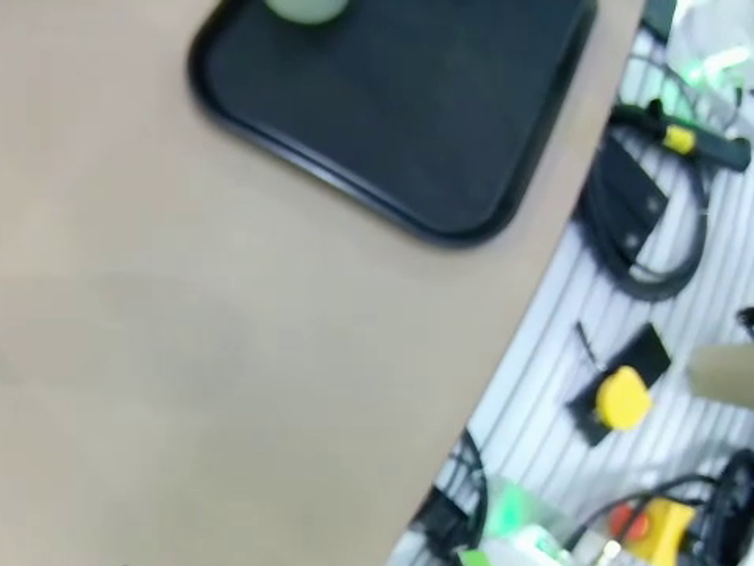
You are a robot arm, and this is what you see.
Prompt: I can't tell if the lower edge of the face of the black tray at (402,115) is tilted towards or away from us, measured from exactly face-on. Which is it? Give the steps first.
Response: Normal (right, down, forward): x=0.24, y=-0.10, z=-0.97
Result: towards us

